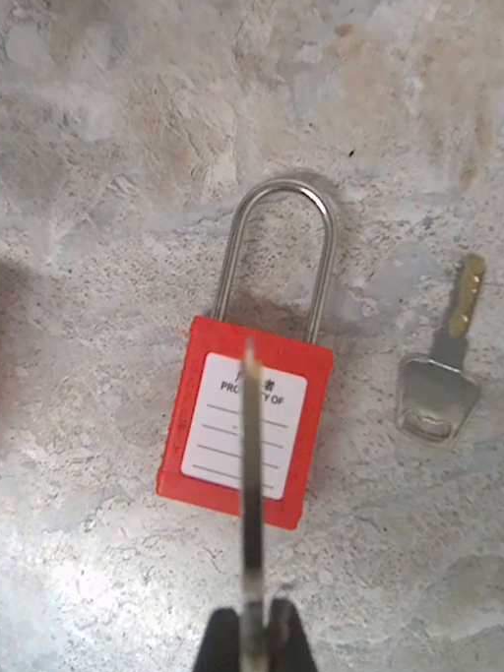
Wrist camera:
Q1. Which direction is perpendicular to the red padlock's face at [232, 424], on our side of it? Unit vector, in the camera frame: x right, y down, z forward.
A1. (0.01, 0.01, -1.00)

